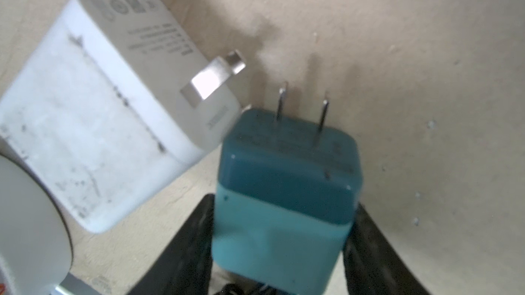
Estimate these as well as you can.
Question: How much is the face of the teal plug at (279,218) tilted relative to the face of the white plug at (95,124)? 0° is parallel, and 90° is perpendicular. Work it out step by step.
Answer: Normal (right, down, forward): [-0.19, 0.50, -0.84]
Other normal: [-0.26, 0.51, -0.82]
Result: 4°.

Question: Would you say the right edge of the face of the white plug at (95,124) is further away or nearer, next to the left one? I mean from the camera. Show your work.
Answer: Normal (right, down, forward): [-0.26, 0.51, -0.82]
Result: Nearer.

